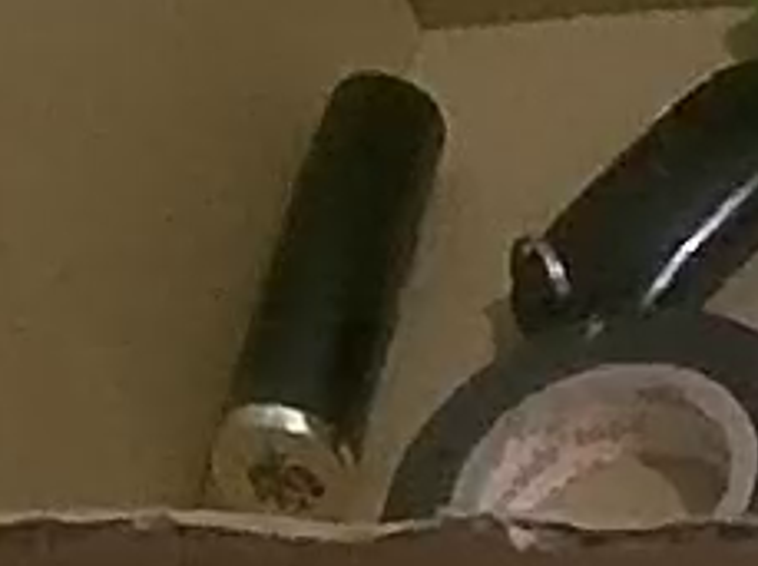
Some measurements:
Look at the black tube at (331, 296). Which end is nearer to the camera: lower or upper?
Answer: Lower.
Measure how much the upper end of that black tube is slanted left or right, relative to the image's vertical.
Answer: 18° right.
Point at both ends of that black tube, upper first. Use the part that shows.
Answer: (405, 78) and (264, 515)
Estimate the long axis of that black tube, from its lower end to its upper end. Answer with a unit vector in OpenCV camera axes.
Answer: (0.23, -0.71, 0.66)
